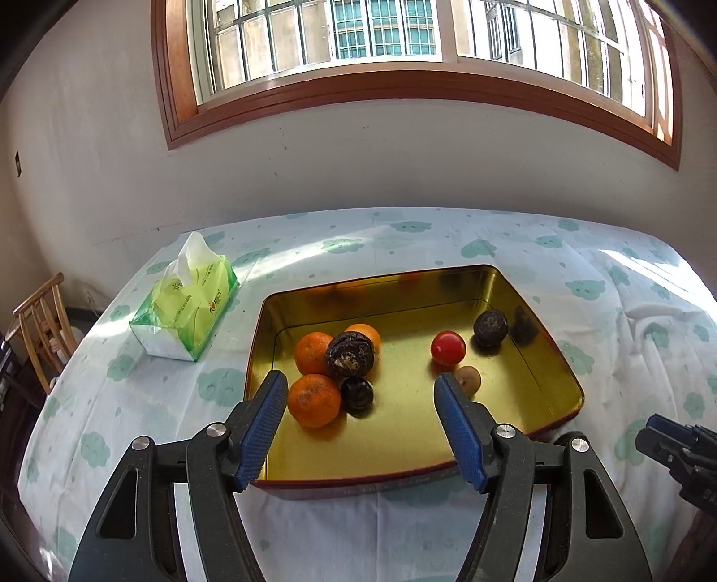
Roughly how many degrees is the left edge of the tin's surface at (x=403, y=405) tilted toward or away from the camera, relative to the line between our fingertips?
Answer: away from the camera by 6°
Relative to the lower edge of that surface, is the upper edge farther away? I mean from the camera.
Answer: yes
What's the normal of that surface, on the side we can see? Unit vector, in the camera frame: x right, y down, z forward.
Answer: [-0.09, -0.78, -0.62]
